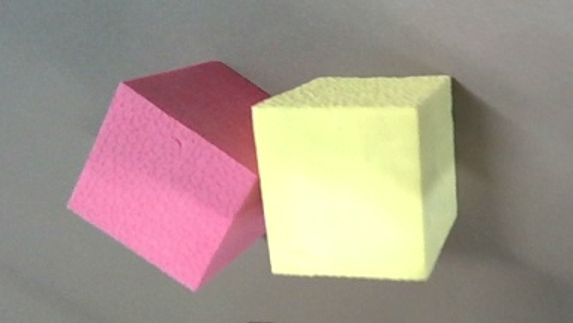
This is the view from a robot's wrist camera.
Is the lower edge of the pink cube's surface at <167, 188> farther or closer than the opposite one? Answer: farther
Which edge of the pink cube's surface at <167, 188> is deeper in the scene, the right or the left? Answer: left
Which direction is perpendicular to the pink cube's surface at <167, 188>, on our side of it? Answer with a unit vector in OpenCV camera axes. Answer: x=-0.43, y=0.28, z=-0.86
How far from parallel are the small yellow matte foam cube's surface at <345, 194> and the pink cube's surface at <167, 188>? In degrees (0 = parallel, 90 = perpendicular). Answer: 0 degrees
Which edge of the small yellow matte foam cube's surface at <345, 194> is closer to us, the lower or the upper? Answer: upper
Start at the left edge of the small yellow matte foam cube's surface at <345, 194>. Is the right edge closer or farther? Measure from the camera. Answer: closer
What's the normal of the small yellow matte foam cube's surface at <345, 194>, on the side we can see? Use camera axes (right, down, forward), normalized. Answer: x=-0.42, y=0.28, z=-0.86
